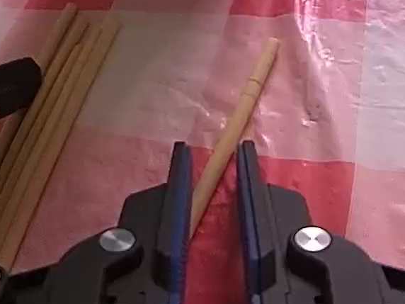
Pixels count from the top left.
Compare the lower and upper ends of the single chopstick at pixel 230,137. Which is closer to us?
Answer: lower
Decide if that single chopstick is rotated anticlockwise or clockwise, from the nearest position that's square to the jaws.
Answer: clockwise
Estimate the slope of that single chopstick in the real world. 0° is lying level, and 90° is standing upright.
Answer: 1 degree
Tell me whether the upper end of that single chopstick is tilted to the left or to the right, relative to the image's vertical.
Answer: right
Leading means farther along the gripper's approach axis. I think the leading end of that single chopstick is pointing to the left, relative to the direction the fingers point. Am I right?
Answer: no
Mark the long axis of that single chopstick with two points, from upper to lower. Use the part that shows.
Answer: 276,39 and 182,234
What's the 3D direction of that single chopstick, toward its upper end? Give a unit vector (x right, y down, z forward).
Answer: (0.43, -0.85, 0.32)
